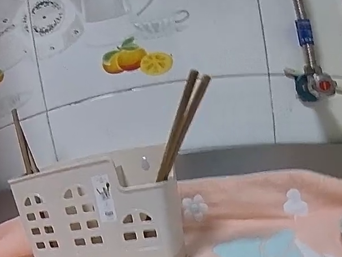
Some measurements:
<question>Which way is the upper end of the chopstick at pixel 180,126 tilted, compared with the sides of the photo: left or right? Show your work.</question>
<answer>Ends: upper 201,72; lower 161,182
Result: Right.</answer>
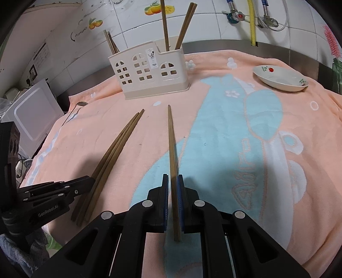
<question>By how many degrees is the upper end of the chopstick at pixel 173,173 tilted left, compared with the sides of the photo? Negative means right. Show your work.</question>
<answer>Ends: upper 169,104; lower 176,241
Result: 3</answer>
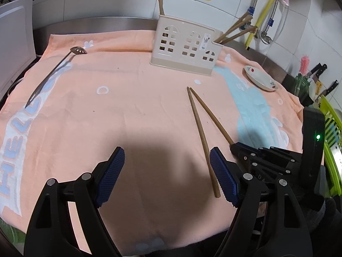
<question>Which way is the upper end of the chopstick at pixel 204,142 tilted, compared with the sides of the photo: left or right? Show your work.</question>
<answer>Ends: upper 187,87; lower 217,198
Result: Left.</answer>
